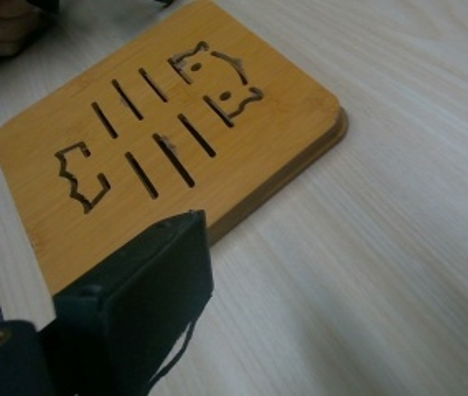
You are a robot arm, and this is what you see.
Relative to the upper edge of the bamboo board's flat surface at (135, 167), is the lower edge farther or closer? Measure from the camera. closer
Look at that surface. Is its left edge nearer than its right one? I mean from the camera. no
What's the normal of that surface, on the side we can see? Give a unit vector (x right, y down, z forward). (-0.42, -0.44, -0.79)
